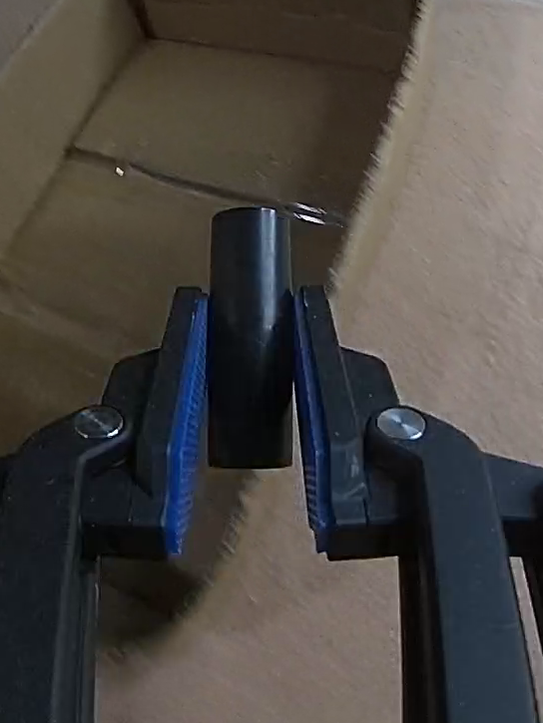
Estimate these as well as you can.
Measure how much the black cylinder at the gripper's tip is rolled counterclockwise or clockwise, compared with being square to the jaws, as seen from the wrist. 2° CW
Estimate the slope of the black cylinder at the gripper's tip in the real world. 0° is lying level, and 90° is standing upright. 17°
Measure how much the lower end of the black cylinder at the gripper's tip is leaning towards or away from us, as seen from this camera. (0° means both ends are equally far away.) 2° towards
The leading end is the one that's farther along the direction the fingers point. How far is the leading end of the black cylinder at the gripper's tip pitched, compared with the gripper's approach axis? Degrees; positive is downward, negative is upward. -55
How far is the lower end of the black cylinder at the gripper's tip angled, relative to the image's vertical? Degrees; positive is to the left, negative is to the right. 1
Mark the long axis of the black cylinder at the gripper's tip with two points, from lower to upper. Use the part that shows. (248, 469) and (254, 207)
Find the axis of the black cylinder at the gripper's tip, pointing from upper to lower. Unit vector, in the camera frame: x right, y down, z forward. (-0.02, 1.00, 0.00)
